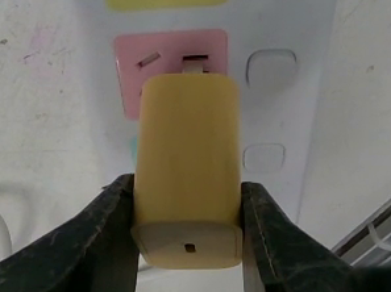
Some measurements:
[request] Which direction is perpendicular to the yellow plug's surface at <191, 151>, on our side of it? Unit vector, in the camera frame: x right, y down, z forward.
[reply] [0.02, -0.49, -0.87]
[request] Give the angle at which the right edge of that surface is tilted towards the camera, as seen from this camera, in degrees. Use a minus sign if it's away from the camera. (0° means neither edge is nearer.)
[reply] -1
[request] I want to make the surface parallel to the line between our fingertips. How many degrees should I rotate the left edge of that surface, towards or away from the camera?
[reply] Turn it 3 degrees away from the camera.
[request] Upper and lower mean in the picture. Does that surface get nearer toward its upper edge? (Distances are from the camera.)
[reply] No.
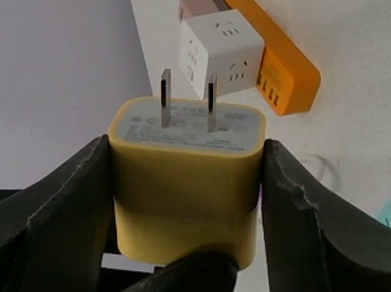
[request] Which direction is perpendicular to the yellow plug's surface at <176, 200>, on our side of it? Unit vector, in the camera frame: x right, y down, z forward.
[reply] [-0.19, 0.56, -0.81]
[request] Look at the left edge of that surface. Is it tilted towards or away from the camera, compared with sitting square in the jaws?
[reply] Away.
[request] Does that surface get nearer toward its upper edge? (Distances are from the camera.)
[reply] Yes.
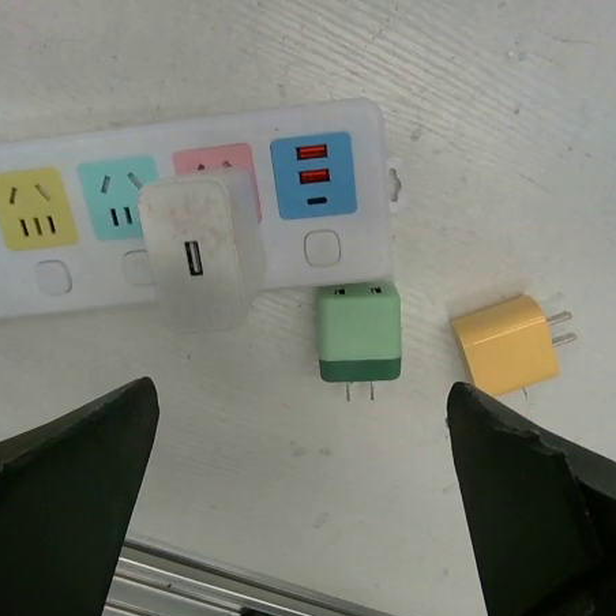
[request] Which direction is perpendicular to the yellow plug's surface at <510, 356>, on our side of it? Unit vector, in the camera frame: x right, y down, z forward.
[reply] [-0.04, 0.25, -0.97]
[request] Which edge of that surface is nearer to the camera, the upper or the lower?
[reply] Upper.
